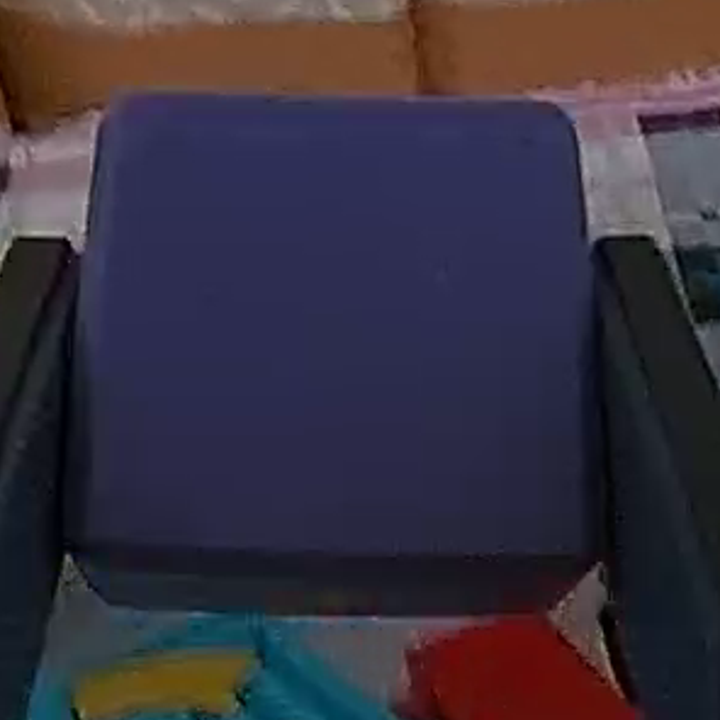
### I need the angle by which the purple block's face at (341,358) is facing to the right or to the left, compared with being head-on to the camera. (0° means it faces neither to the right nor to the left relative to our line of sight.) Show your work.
Normal (right, down, forward): [0.03, -0.31, -0.95]
Result: 1° to the right.

